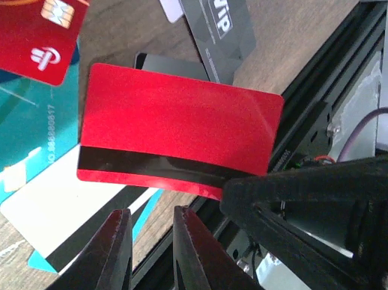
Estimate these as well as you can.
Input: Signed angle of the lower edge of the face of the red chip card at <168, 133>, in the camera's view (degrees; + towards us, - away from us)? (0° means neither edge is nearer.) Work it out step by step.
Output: Normal (right, down, forward): [0.14, 0.28, -0.95]
Result: -14
